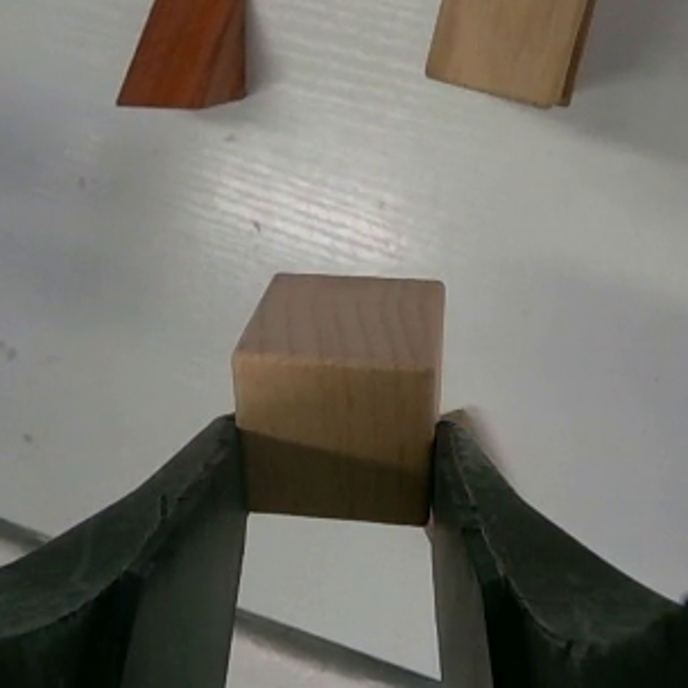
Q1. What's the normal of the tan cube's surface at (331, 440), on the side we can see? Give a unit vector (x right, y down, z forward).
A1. (-0.16, 0.47, -0.87)

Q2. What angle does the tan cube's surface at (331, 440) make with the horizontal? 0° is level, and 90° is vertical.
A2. 10°.

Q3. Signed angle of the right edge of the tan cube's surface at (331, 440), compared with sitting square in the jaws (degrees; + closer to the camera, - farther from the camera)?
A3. 7

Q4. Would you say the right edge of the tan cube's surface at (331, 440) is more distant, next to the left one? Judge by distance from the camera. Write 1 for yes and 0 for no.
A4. 0

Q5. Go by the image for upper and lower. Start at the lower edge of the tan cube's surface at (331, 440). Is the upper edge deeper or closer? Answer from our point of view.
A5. Closer.

